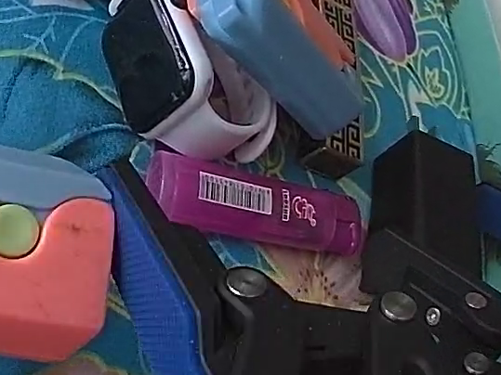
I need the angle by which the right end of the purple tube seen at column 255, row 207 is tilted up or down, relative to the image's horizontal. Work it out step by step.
Ends: right column 365, row 231; left column 144, row 180
Result: Down by 13°
